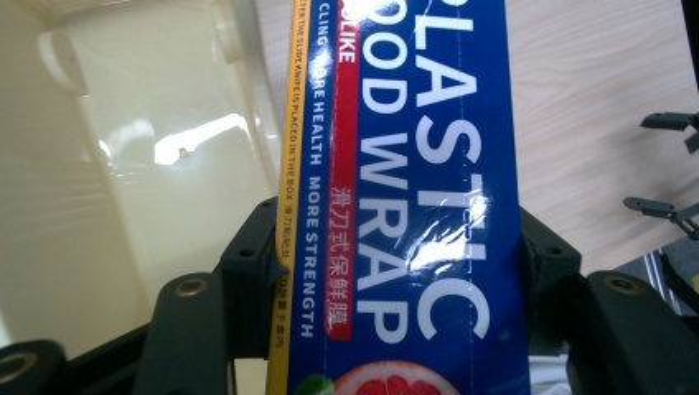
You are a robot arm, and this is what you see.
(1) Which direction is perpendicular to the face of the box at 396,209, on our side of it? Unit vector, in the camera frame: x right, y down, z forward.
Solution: x=0.05, y=-0.22, z=-0.97
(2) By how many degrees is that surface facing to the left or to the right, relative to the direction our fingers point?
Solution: 3 deg right
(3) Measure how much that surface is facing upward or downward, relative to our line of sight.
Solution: 11 deg up
